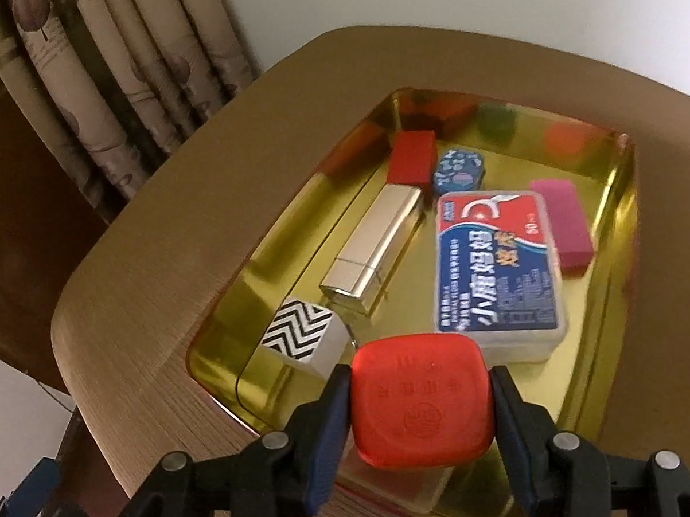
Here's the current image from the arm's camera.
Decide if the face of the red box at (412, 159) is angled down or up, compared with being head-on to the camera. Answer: up
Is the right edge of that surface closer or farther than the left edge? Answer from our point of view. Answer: closer
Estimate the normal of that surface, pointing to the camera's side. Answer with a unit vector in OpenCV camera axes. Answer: x=-0.32, y=-0.56, z=-0.76
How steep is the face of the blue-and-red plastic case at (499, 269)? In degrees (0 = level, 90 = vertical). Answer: 2 degrees
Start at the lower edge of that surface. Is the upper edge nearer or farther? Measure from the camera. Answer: farther
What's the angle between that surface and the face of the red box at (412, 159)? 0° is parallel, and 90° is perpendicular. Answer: 4 degrees
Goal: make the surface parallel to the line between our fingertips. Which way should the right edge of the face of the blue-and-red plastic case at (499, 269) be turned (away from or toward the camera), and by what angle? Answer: turn it 5 degrees away from the camera
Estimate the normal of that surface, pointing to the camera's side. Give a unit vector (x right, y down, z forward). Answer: x=-0.26, y=-0.56, z=-0.79
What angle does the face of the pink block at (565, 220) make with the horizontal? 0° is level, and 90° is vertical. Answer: 2 degrees
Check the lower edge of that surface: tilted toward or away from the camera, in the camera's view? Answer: toward
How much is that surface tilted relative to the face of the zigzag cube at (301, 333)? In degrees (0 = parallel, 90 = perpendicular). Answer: 0 degrees
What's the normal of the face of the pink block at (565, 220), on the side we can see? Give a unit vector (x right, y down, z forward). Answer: x=-0.29, y=-0.52, z=-0.81
